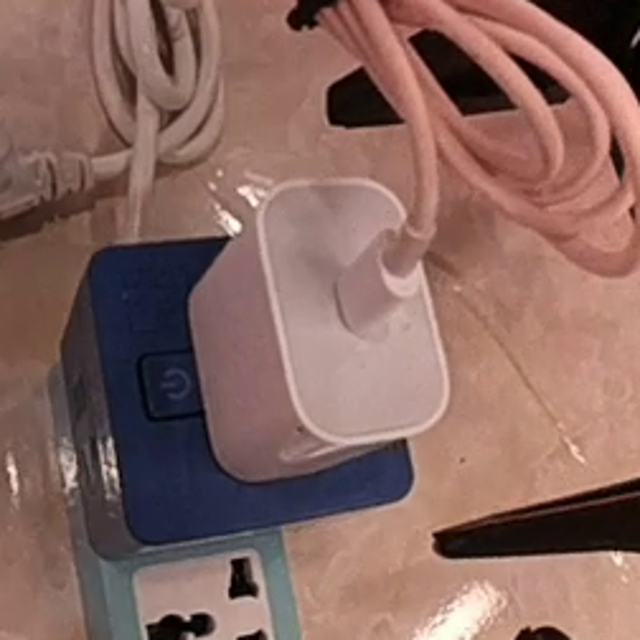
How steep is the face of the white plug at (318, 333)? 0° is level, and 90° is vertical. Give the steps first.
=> Normal (right, down, forward): [0.37, -0.28, -0.89]
Up: [0.41, -0.30, -0.86]
Result: 3°.
